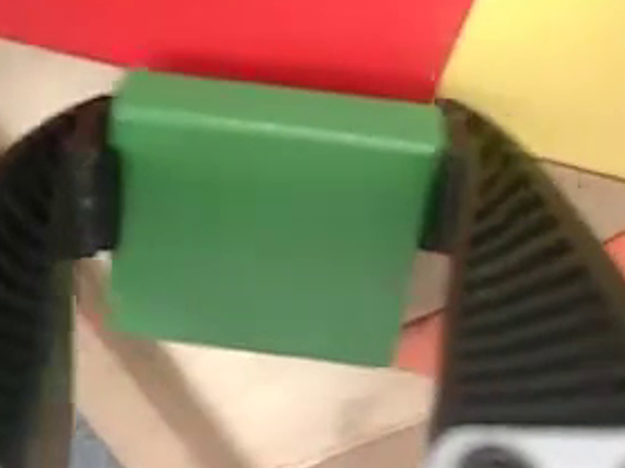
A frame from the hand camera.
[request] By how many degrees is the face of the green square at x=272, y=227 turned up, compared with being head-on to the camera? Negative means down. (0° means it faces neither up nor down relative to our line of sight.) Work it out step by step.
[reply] Normal (right, down, forward): [-0.06, 0.68, -0.73]
Result: -42
